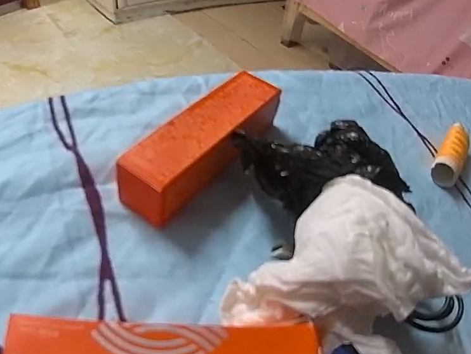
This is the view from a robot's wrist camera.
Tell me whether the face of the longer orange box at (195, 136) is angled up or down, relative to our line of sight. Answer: Up.
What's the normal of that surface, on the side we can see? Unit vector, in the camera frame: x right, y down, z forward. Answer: (0.18, -0.67, -0.72)
